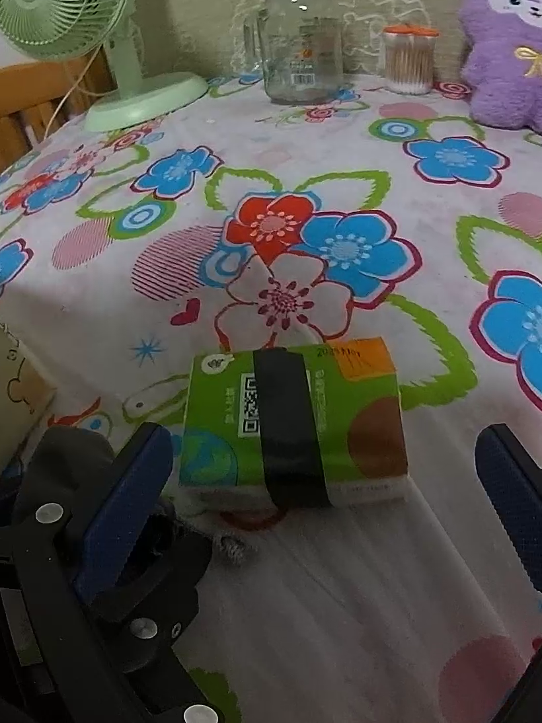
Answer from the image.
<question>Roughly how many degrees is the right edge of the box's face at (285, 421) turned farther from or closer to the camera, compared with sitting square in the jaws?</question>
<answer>Closer to the camera by 4°</answer>
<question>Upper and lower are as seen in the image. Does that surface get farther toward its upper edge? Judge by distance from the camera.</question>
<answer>Yes</answer>
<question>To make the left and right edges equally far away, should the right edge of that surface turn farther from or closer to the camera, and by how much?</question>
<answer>Turn it farther from the camera by 10°</answer>
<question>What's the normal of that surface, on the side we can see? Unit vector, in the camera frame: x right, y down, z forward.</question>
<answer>x=-0.18, y=-0.55, z=-0.82</answer>
